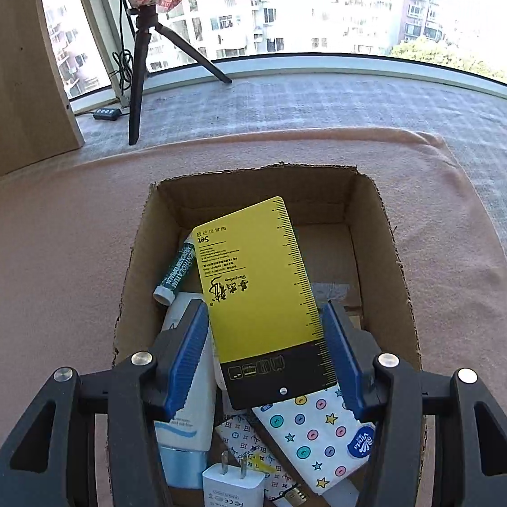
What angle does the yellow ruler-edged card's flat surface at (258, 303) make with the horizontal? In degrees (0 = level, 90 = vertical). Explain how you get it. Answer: Normal (right, down, forward): x=-0.17, y=-0.32, z=-0.93
Up: x=-0.11, y=-0.48, z=-0.87
Result: 11 degrees
